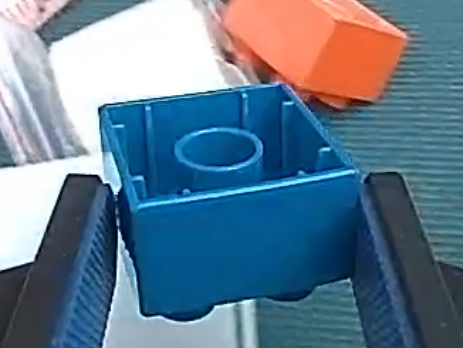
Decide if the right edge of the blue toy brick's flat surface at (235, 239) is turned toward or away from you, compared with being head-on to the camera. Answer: Away
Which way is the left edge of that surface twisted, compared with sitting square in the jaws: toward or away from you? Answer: Toward
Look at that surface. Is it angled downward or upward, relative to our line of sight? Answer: Down
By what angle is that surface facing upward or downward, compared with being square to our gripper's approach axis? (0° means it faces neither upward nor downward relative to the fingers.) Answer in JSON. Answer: {"direction": "down", "degrees": 2}
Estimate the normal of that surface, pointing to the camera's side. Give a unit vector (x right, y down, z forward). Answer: x=0.18, y=0.49, z=-0.86
